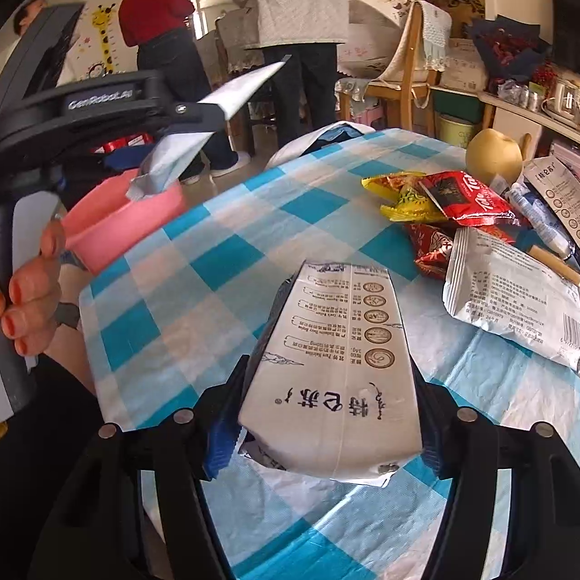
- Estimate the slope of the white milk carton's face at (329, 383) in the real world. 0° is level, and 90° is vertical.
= 14°
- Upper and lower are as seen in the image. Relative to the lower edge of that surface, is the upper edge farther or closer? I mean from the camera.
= farther
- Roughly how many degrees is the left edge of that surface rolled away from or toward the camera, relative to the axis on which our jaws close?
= 2° toward
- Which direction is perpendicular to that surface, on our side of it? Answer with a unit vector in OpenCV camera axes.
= [-0.05, -0.81, -0.59]
